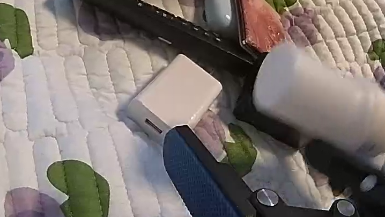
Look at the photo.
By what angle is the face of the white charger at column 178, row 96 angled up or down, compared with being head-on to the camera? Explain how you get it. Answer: Normal (right, down, forward): x=0.33, y=-0.42, z=-0.84
Result: up by 28 degrees
